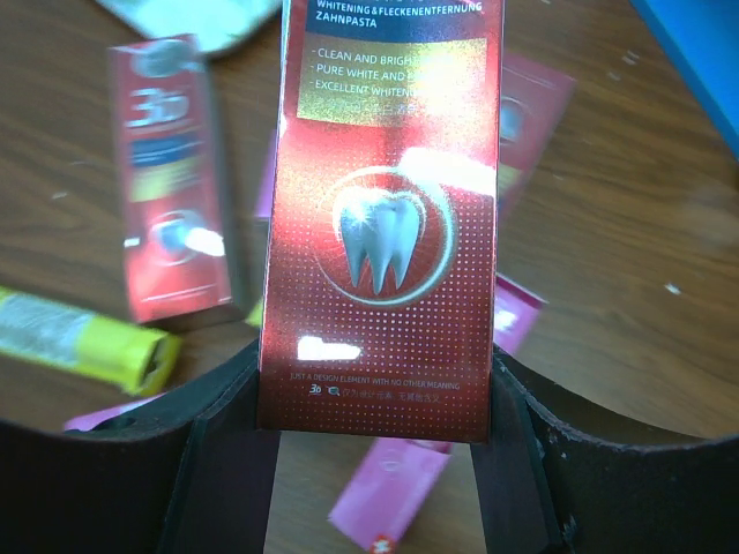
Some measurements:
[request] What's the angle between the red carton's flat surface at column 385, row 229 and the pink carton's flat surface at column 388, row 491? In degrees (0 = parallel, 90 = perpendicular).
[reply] 7 deg
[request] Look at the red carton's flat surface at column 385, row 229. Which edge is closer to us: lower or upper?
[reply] the lower edge
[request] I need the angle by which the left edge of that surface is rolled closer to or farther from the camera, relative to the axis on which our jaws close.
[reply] 0 deg
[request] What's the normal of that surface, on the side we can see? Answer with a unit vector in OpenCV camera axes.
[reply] [-0.02, -0.15, -0.99]
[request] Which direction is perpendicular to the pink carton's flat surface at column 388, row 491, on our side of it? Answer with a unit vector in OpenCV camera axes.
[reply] [-0.04, -0.26, -0.96]
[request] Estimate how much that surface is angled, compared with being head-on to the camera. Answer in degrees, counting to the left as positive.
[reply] 0
